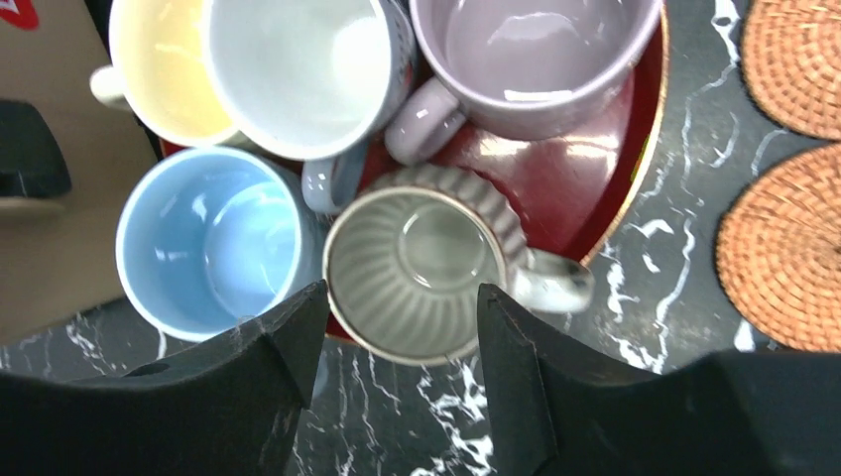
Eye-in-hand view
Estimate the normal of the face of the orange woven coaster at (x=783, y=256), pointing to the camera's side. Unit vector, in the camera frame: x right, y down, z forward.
(-0.26, 0.16, -0.95)
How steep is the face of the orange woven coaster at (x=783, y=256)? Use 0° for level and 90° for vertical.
2 deg
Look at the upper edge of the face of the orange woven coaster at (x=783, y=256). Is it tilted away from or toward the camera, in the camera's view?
toward
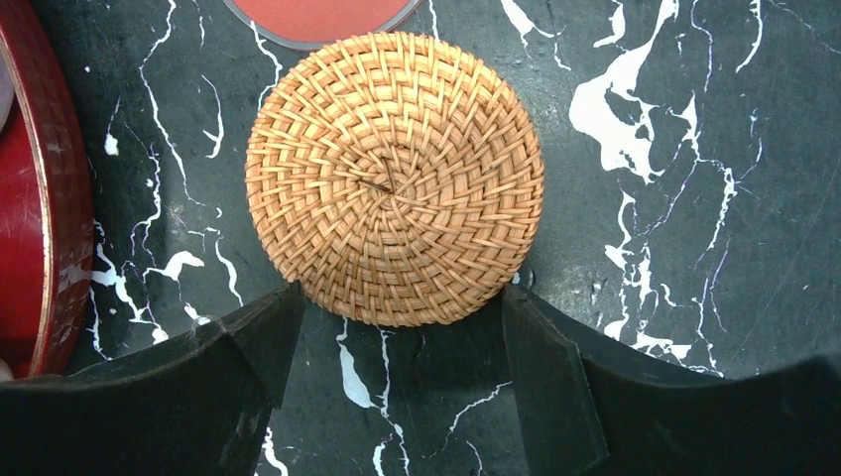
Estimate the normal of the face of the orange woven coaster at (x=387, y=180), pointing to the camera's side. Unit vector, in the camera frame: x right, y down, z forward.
(-0.11, 0.15, -0.98)
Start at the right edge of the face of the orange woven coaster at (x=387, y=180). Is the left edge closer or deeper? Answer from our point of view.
deeper
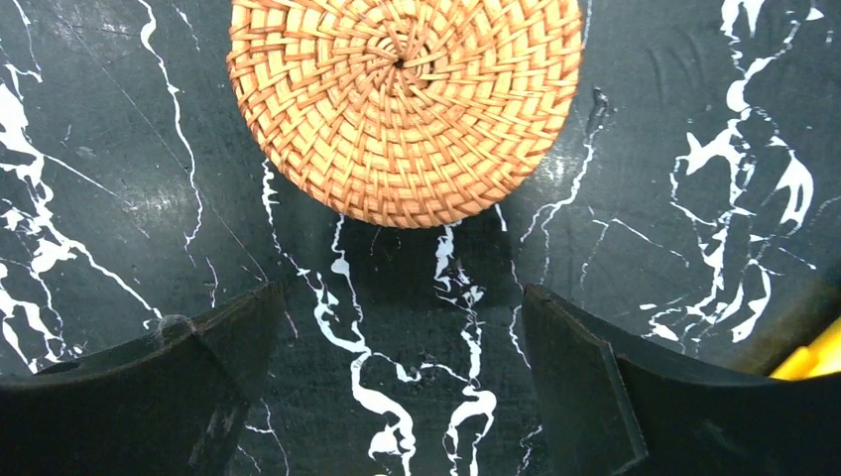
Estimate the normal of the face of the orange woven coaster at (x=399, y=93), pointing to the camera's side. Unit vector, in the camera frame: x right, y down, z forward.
(-0.03, 0.39, -0.92)
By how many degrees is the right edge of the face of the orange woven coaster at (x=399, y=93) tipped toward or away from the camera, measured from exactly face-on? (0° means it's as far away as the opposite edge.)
toward by 4 deg
